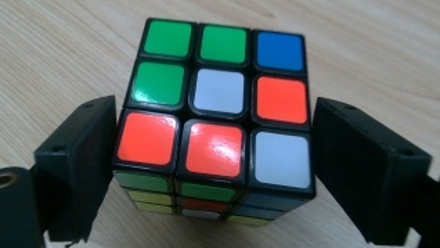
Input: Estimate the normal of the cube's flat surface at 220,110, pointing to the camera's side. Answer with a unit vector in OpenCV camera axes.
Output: (0.11, -0.41, -0.91)
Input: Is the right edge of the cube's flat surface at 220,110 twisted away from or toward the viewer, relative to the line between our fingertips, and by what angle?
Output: 0°
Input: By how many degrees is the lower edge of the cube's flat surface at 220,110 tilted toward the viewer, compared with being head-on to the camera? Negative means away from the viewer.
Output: 27
